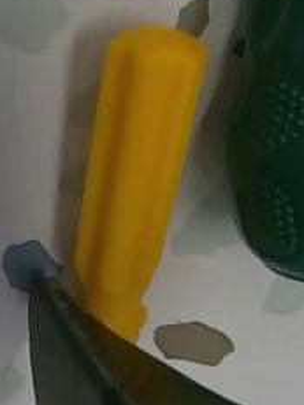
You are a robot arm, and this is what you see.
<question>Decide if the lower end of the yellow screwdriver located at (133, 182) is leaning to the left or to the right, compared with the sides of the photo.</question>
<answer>Left</answer>
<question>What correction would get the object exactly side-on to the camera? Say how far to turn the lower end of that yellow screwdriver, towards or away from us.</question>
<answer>Turn it towards us by 31 deg</answer>
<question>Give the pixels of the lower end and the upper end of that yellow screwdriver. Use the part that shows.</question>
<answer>(99, 334) and (167, 27)</answer>
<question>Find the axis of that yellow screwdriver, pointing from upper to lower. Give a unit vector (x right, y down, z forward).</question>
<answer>(-0.20, 0.84, 0.51)</answer>
